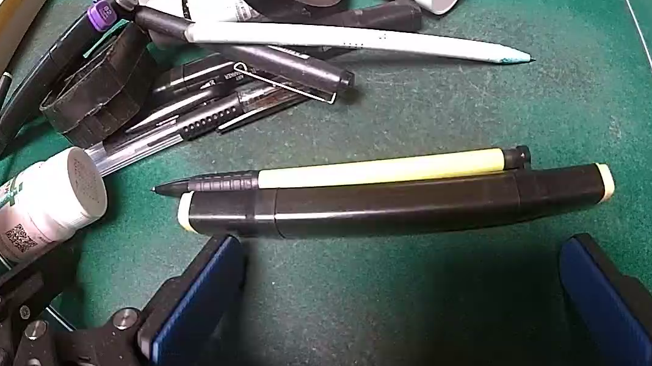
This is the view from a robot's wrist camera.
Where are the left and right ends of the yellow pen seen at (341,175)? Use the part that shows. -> (153,184) and (530,157)
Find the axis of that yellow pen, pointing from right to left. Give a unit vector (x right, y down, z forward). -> x=-0.98, y=0.07, z=0.17
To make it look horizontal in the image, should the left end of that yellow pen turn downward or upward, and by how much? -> Turn it 4° upward.
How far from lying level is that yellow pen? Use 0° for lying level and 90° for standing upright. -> 0°.
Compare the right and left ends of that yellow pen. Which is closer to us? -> The right end.
